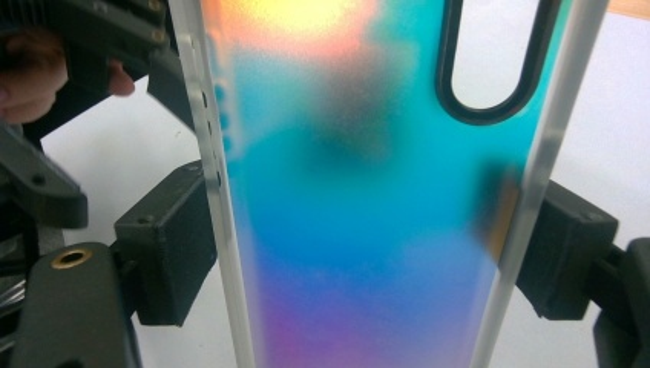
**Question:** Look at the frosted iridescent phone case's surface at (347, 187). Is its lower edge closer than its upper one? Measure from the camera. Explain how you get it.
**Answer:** Normal (right, down, forward): x=-0.03, y=0.42, z=-0.91
Result: No.

